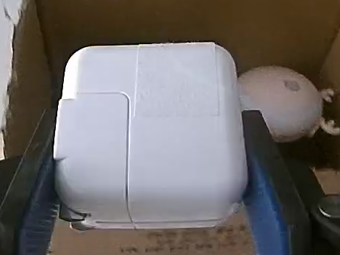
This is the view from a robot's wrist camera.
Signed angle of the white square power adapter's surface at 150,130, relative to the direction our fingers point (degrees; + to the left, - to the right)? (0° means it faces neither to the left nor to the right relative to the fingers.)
1
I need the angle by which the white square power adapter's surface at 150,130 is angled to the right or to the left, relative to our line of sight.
0 degrees
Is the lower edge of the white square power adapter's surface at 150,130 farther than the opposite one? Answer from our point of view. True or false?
false
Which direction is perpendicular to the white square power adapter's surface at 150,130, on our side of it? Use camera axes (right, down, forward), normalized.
x=0.04, y=-0.18, z=-0.98
